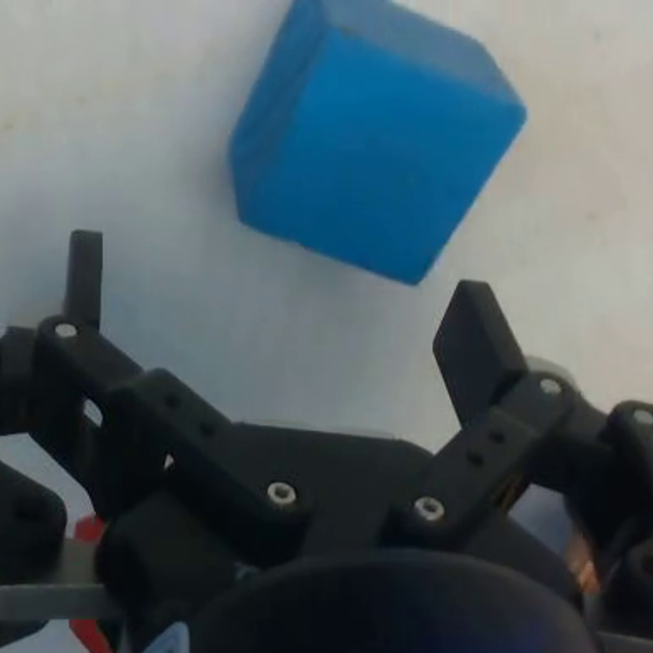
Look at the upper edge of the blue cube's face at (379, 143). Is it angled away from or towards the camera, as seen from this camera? Towards the camera
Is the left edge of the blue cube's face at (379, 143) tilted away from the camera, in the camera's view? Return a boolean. False
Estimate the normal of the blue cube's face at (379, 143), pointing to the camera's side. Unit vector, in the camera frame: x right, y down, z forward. x=0.13, y=0.55, z=-0.82
